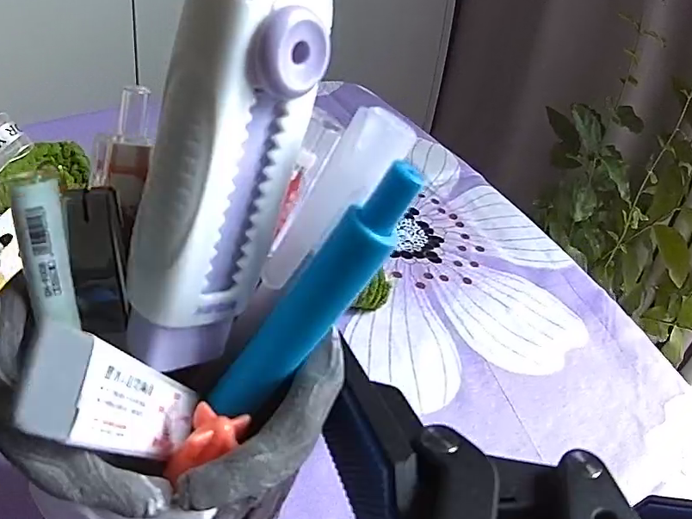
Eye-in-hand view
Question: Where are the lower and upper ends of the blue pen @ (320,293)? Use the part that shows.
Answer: (221,416) and (410,164)

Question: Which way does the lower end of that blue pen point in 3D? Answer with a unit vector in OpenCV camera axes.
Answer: (-0.54, 0.74, 0.41)

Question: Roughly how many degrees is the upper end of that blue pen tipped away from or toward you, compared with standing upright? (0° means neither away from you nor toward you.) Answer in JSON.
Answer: {"direction": "away", "degrees": 13}

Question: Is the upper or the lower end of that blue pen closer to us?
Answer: upper

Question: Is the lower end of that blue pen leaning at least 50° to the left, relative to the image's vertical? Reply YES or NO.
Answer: NO

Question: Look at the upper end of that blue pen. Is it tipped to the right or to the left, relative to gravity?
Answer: right

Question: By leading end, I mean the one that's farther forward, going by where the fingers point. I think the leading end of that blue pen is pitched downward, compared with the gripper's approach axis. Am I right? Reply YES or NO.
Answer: YES

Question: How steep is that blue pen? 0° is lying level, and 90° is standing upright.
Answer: 66°

